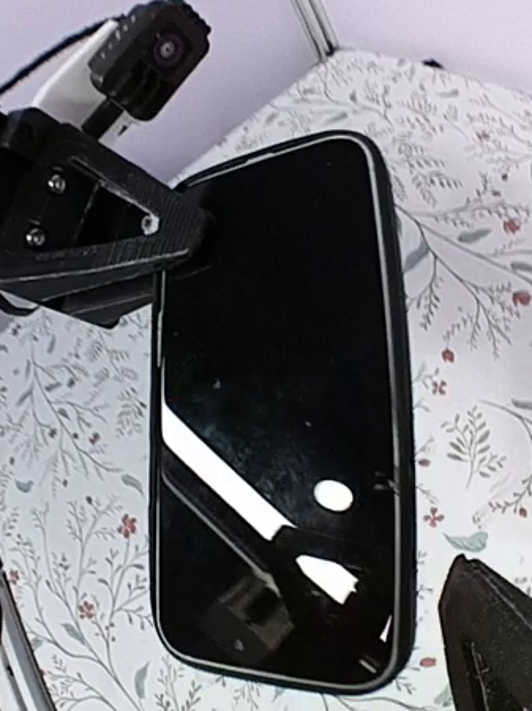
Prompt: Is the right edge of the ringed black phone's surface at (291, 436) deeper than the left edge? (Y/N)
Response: N

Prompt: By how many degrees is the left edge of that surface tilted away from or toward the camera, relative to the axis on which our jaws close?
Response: 33 deg away from the camera.

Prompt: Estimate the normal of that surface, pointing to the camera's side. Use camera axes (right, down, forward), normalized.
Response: [-0.47, -0.18, -0.86]

